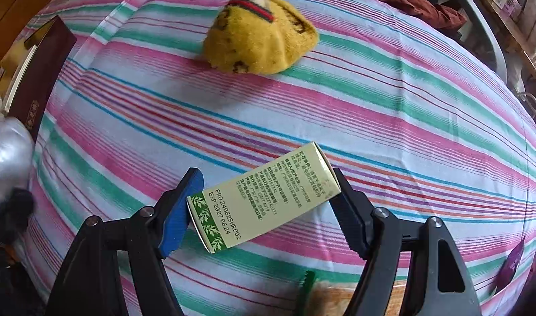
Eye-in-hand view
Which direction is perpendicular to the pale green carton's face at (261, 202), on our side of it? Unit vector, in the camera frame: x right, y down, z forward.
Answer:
x=0.03, y=-0.25, z=-0.97
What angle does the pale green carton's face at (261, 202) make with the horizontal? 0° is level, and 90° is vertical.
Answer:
2°.
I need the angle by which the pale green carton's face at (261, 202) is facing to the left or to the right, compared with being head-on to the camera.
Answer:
0°.
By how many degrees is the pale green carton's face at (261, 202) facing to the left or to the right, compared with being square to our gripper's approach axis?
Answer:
0°.
